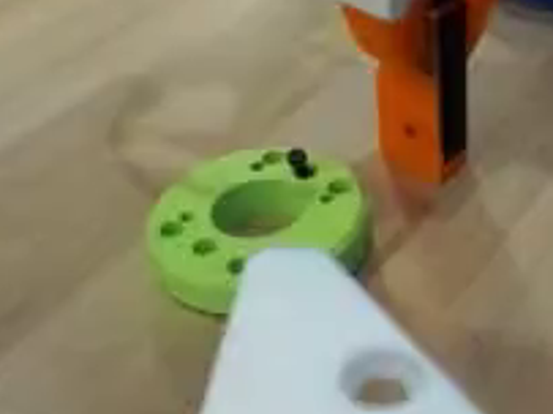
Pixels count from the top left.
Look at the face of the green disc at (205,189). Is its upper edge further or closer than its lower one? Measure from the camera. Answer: further
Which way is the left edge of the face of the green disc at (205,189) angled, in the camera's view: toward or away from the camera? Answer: away
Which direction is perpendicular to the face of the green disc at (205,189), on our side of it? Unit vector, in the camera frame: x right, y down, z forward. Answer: (-0.15, -0.76, -0.63)
